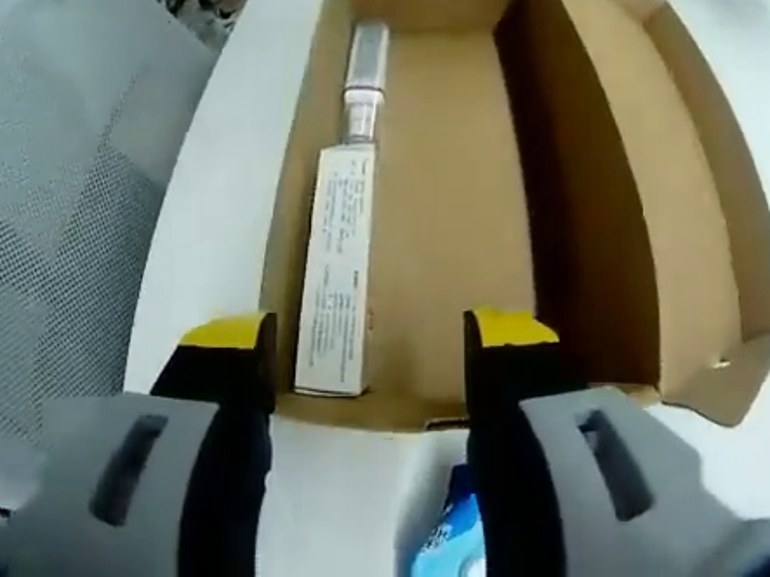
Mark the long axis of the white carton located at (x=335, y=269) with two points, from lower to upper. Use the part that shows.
(x=326, y=395) and (x=346, y=142)
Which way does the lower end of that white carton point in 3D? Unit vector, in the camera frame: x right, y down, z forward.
(-0.03, 0.98, -0.19)
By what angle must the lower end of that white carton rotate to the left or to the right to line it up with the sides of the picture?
Turn it 4° to the right.
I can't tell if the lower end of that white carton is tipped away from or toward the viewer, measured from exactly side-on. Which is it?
Toward the viewer.
